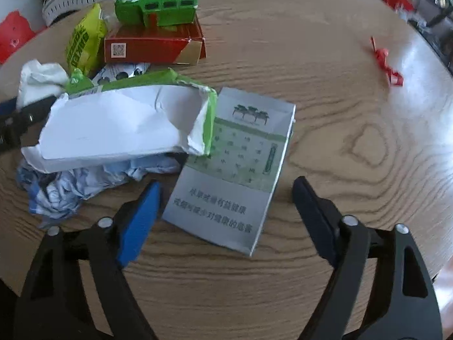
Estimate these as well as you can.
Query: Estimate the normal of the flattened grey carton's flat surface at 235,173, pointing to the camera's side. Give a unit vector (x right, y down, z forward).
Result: [-0.15, -0.23, -0.96]
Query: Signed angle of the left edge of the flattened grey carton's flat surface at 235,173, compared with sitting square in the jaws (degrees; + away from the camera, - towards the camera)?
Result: 8
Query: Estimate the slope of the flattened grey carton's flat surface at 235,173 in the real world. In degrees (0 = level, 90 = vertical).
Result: 7°.
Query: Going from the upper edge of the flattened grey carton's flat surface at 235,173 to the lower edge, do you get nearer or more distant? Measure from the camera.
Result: Nearer.
